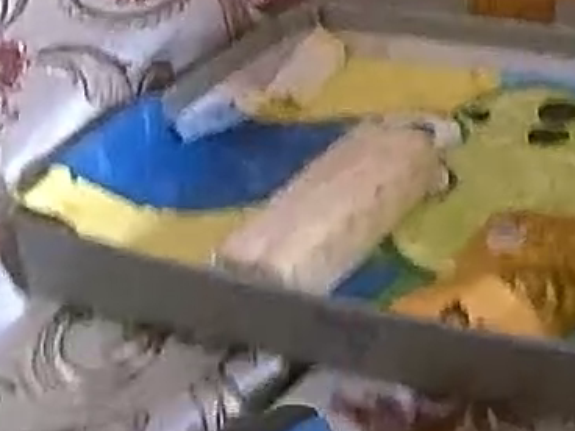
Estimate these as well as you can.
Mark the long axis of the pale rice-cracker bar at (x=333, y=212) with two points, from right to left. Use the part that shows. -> (x=432, y=134) and (x=236, y=291)
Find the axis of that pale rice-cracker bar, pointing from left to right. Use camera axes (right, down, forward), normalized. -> x=0.56, y=-0.42, z=0.72
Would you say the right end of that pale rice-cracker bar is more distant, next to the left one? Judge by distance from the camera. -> Yes
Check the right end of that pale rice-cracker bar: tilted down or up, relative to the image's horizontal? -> Up
